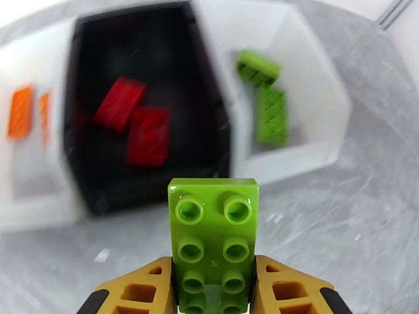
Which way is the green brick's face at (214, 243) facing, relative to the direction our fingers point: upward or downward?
up

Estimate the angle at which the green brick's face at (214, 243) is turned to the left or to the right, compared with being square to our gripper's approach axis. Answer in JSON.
{"direction": "right", "degrees": 1}

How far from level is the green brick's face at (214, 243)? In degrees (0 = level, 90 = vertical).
23 deg

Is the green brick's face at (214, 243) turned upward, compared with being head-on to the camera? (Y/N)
N

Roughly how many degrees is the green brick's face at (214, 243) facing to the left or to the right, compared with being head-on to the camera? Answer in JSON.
{"direction": "right", "degrees": 2}

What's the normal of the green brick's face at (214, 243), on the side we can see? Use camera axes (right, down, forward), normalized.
[0.01, 0.08, -1.00]

